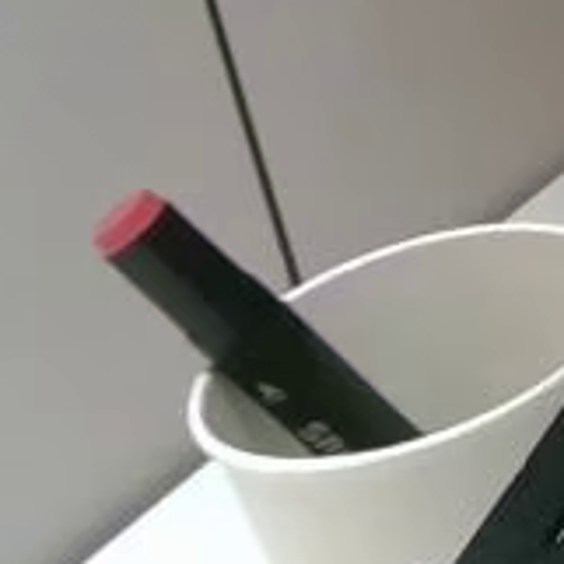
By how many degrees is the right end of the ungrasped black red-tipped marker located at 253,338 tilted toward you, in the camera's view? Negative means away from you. -16
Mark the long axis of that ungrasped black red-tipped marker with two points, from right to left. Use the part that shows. 392,463 and 112,209
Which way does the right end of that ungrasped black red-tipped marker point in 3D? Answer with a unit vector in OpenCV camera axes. x=0.69, y=0.67, z=0.26
